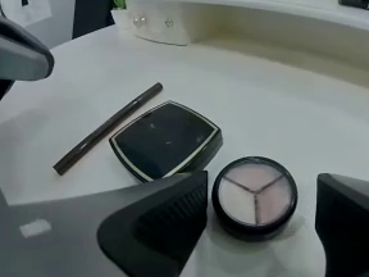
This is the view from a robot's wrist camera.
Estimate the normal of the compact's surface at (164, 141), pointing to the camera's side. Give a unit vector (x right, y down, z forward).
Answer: [-0.19, -0.66, -0.73]
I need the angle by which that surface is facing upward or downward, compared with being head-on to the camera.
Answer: 42 degrees upward
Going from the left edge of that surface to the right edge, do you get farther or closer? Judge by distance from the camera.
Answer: Closer
